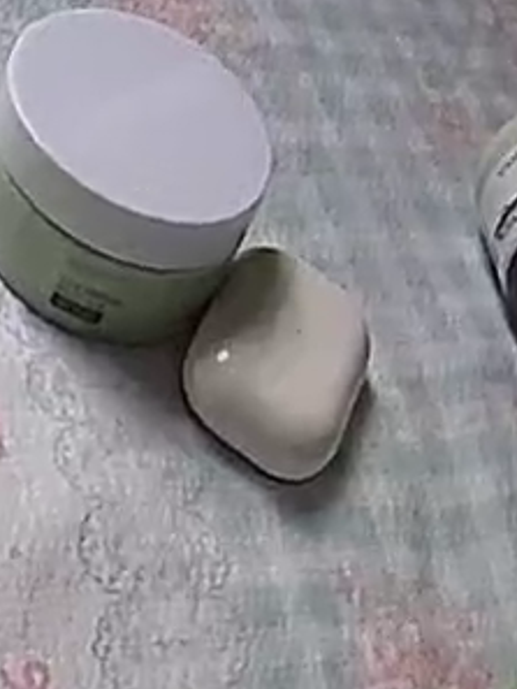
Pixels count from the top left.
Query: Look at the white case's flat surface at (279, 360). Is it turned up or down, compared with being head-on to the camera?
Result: Up
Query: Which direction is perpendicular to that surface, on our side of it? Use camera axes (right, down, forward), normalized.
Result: [0.40, -0.55, -0.73]
